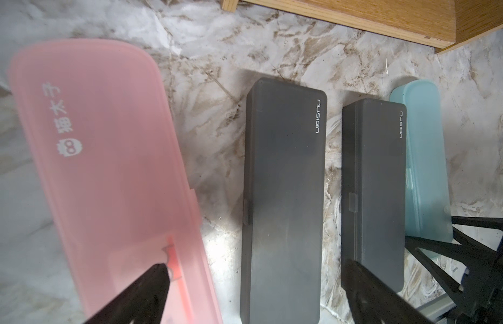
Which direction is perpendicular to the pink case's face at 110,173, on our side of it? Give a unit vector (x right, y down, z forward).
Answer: (0.36, -0.01, -0.93)
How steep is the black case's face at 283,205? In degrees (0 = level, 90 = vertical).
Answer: 1 degree
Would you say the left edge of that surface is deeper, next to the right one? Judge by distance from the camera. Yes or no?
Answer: no
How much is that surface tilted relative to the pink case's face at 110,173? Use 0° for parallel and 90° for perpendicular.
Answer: 2 degrees
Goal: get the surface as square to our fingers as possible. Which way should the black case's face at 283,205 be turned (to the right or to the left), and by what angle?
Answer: turn it 22 degrees left
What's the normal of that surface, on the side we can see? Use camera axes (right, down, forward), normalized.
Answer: (0.32, -0.01, -0.95)
